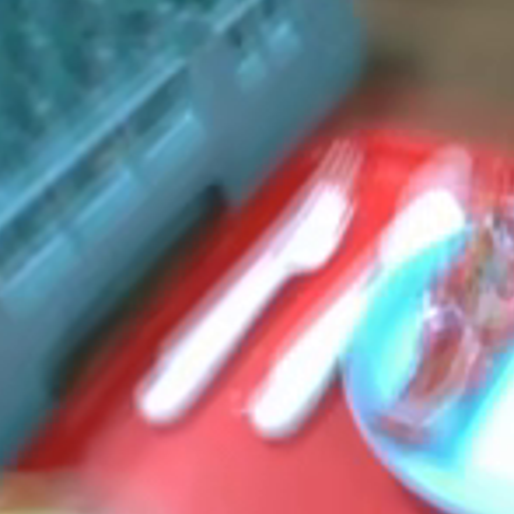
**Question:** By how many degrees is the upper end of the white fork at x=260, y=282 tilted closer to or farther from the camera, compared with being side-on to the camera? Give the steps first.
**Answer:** Ends: upper x=370, y=157; lower x=145, y=415
Axis, lower to upper (right, down, forward): (0.57, -0.63, 0.52)
Result: Farther by 32 degrees

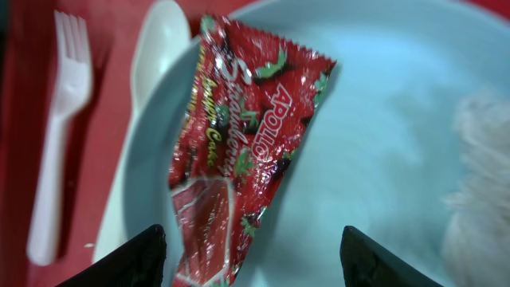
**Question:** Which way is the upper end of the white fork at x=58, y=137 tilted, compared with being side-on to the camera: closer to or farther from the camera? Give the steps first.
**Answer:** Ends: upper x=81, y=18; lower x=34, y=266
Axis, lower to upper (right, down, forward): (0.31, -0.94, -0.16)
Result: Closer

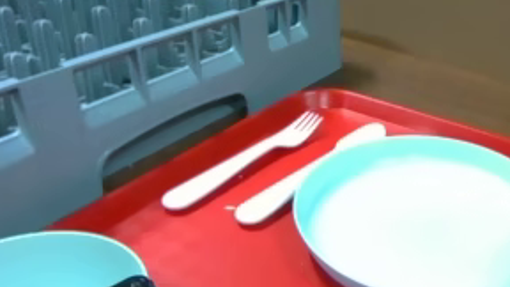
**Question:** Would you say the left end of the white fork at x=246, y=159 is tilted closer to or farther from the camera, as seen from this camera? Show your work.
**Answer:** Ends: left x=163, y=205; right x=321, y=117
Axis, right to left (right, down, forward): (-0.71, 0.39, -0.59)
Result: Closer

